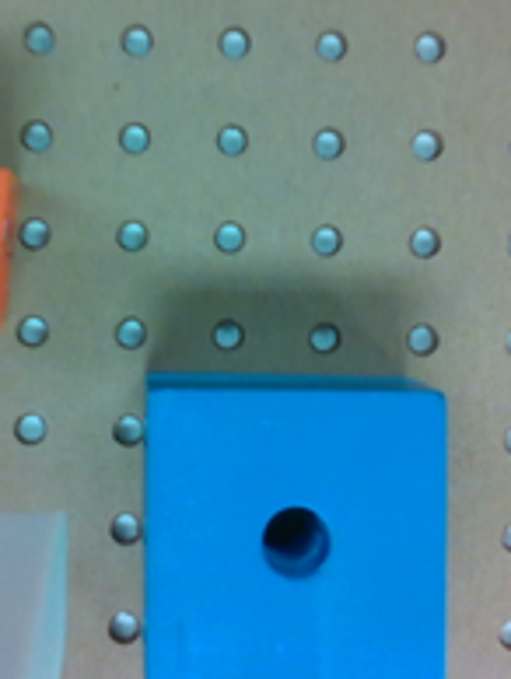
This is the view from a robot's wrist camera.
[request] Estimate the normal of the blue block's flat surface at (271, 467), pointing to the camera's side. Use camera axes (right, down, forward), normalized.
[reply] x=0.16, y=0.07, z=-0.98
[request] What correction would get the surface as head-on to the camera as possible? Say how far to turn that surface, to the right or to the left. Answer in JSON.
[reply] {"turn": "left", "degrees": 10}
